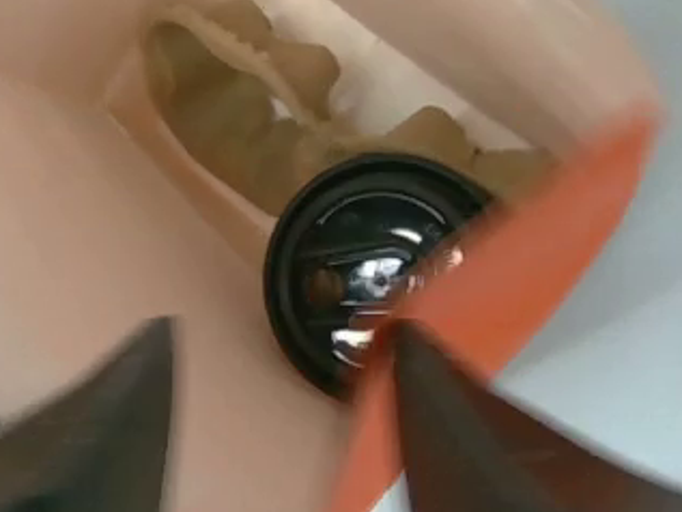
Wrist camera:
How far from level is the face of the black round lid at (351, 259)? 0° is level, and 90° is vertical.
5°
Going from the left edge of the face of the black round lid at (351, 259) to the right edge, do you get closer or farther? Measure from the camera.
closer
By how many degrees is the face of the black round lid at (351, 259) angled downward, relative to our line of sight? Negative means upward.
-4
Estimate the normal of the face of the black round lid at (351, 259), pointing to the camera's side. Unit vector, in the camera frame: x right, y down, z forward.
(-0.22, -0.07, -0.97)
